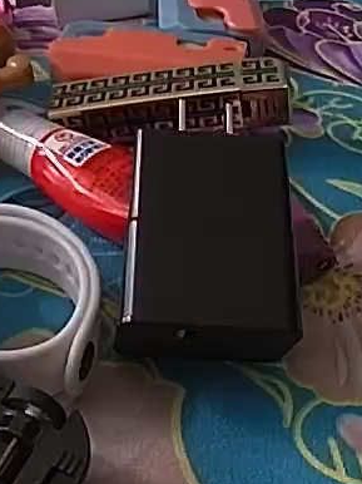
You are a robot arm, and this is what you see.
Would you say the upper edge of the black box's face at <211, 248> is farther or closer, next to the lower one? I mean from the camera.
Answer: Farther
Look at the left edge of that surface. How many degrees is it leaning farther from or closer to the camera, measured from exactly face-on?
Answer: Closer to the camera by 8°
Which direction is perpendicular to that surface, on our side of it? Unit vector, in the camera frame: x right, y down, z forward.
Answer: (0.10, -0.39, -0.91)
